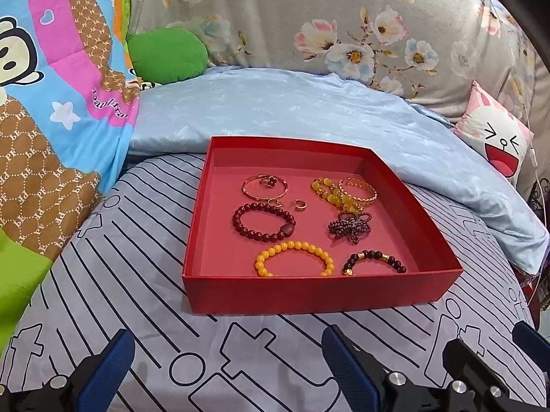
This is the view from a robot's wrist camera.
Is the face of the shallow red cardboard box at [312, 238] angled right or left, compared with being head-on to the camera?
Right
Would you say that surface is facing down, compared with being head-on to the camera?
No
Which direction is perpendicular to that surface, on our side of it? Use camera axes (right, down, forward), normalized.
x=0.10, y=-0.79, z=-0.60
